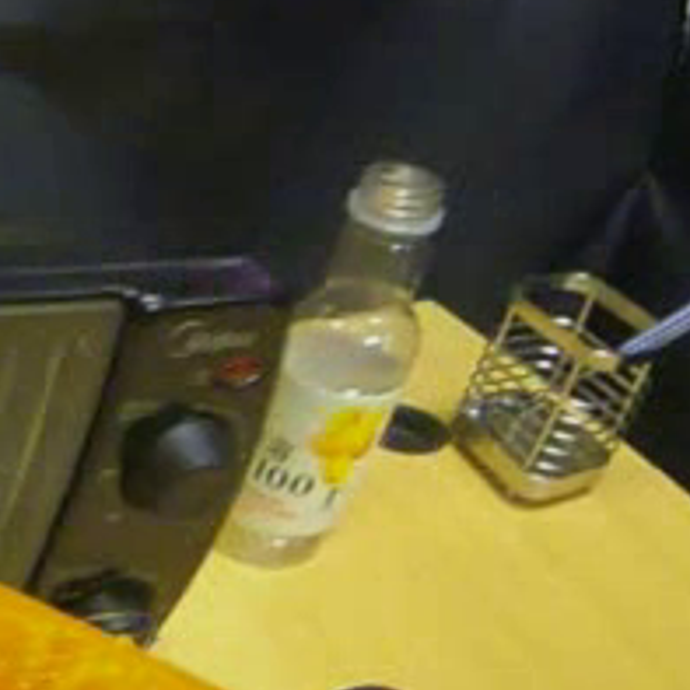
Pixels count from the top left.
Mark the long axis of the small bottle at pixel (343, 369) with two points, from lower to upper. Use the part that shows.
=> (257, 568) and (404, 163)
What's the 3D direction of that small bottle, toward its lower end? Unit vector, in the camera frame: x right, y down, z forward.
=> [-0.27, 0.94, 0.22]
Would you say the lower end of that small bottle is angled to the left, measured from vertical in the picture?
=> Yes.
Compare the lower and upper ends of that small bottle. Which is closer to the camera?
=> The upper end.
